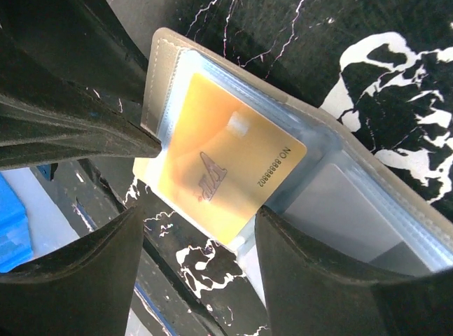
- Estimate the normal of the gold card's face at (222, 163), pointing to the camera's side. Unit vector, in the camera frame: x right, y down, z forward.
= x=-0.48, y=0.48, z=-0.74
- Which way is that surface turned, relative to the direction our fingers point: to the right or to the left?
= Left.
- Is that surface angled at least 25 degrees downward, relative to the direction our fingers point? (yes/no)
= No.
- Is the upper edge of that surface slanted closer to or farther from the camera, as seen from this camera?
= Closer.
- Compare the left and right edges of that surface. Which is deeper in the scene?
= Left.
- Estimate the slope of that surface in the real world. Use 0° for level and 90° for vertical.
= 8 degrees.
